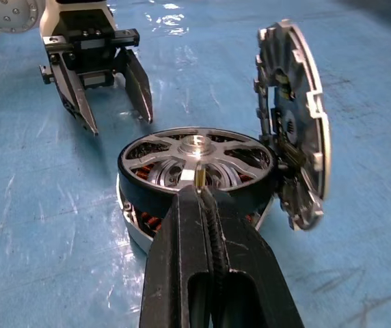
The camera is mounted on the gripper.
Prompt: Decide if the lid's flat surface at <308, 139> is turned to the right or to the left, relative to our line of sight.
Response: To the left.

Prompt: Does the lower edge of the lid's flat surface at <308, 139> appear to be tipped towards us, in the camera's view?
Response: Nope.

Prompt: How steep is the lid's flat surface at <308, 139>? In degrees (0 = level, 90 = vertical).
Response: 84°.

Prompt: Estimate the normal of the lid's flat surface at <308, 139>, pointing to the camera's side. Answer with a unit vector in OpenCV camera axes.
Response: (-0.99, 0.11, -0.06)

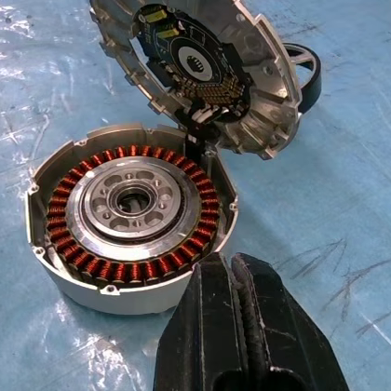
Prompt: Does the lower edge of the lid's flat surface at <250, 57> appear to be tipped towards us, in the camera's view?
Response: Nope.

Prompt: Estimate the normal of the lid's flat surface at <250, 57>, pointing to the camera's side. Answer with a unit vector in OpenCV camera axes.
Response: (-0.64, 0.72, -0.26)

